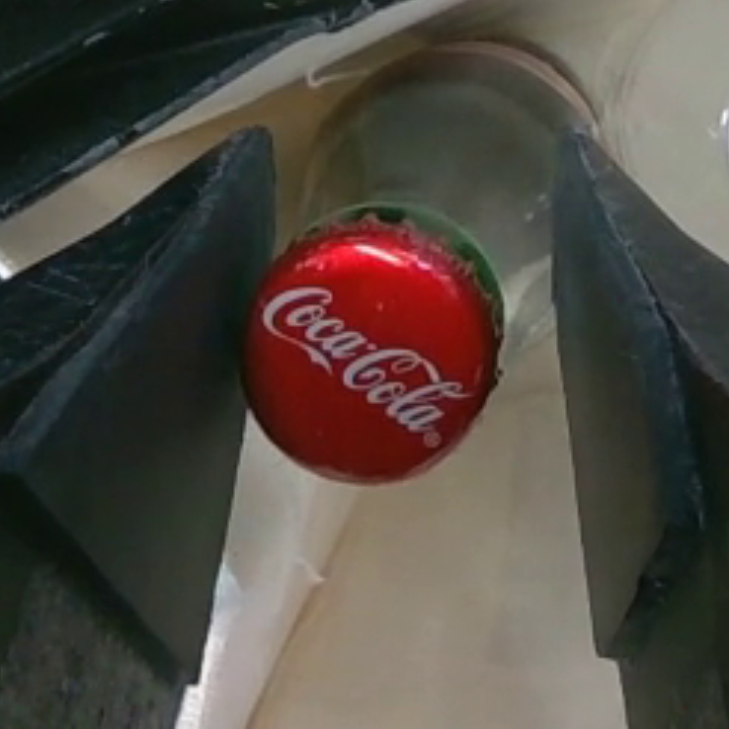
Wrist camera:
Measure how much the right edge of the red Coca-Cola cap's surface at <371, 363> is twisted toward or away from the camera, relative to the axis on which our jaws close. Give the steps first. Normal (right, down, forward): x=-0.11, y=0.28, z=-0.95
Line between the fingertips: x=1.00, y=0.01, z=-0.08
Result: Toward by 1 degree.
